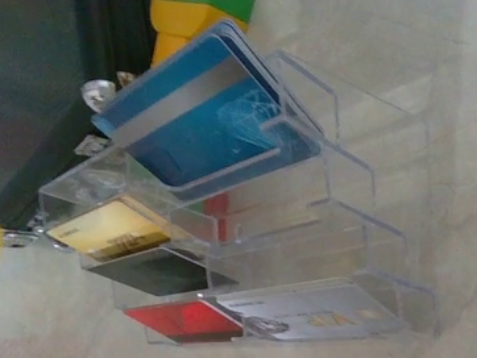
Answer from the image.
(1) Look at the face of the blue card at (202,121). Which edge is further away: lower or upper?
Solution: The lower edge.
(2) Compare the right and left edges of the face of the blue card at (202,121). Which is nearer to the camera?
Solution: The right edge.
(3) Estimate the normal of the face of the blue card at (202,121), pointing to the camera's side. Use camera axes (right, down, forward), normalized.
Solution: x=-0.39, y=0.68, z=-0.63
